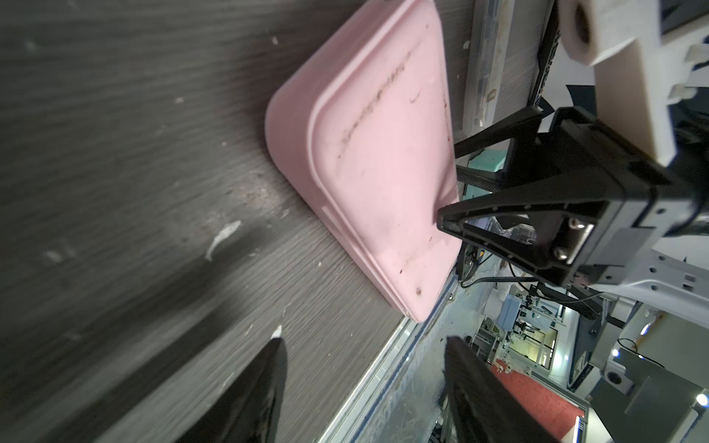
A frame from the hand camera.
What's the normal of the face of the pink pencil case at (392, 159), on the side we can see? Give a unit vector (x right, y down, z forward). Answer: (0.73, 0.34, -0.60)
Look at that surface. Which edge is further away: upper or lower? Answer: lower
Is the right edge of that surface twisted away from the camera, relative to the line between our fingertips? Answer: yes
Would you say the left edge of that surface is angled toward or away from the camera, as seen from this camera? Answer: toward
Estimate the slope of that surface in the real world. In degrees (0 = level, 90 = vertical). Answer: 2 deg
